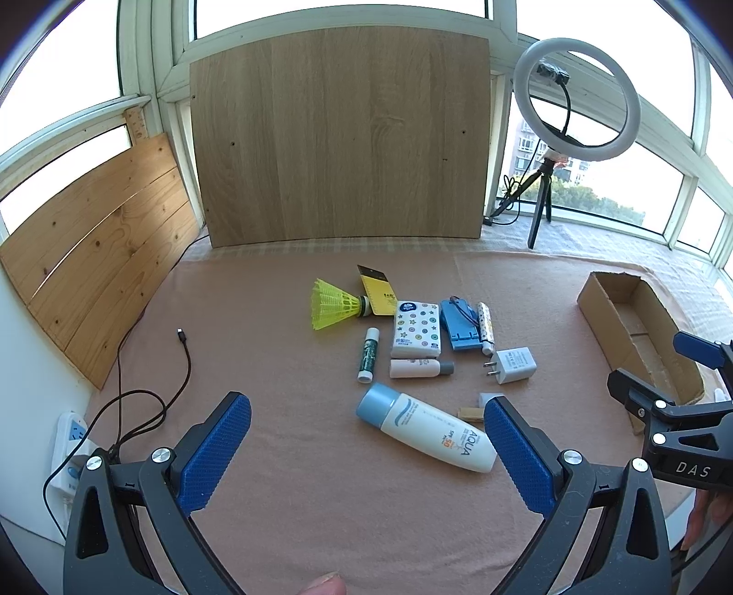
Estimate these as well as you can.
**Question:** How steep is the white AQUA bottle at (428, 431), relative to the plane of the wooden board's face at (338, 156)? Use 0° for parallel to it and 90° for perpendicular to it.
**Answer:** 31 degrees

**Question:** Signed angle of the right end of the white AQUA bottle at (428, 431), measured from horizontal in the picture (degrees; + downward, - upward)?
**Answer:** 27

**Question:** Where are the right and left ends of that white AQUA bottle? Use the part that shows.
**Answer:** (495, 463) and (363, 395)

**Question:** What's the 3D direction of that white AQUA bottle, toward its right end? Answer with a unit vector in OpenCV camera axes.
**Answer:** [0.84, 0.40, -0.36]

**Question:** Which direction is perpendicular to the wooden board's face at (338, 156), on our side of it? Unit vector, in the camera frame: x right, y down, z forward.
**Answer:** [-0.01, 0.53, -0.85]

